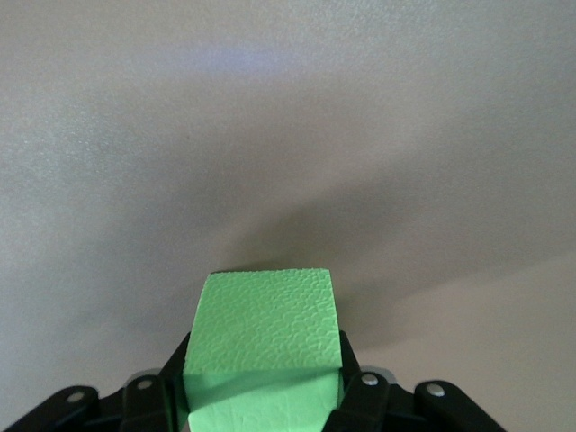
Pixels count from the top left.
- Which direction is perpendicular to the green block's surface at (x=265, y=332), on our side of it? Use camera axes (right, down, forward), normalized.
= [-0.03, -0.89, -0.45]
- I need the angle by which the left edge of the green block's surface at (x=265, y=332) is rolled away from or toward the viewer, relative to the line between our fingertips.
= away by 1 degree
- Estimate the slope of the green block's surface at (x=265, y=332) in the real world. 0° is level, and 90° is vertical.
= 87 degrees
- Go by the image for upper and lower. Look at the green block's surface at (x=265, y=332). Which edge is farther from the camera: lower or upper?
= upper
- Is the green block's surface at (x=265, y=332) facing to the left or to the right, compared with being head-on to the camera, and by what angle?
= left by 6 degrees
